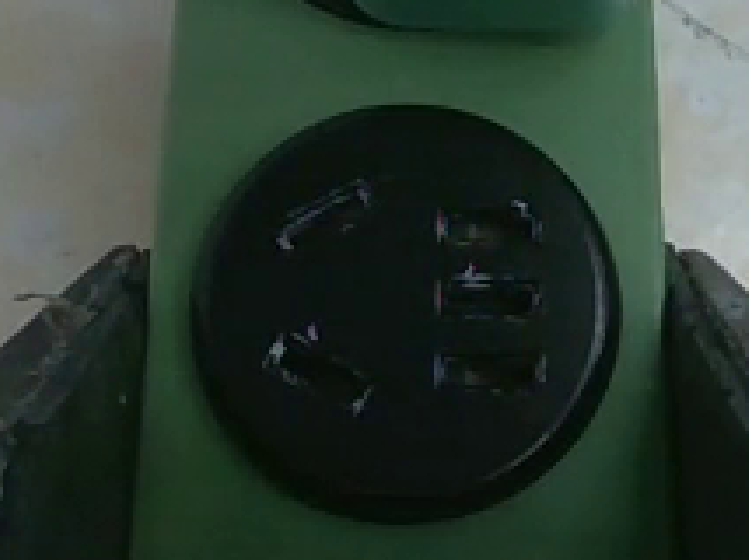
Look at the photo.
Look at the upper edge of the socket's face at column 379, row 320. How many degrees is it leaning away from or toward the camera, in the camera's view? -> 15 deg away
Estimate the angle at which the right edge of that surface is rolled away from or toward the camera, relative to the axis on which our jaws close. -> 1 deg toward
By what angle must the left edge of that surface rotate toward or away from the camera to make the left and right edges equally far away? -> turn it 2 deg toward the camera
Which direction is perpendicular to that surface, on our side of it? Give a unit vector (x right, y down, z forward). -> [-0.04, -0.29, -0.96]
